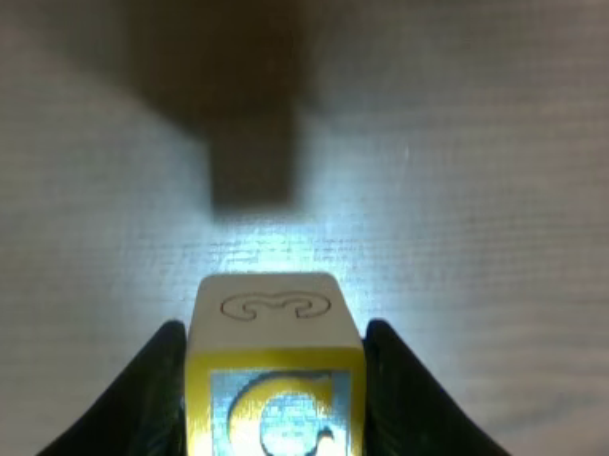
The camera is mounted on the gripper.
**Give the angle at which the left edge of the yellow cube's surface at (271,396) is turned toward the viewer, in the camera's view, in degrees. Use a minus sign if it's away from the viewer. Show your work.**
Normal (right, down, forward): [0.12, 0.15, -0.98]
Result: 4

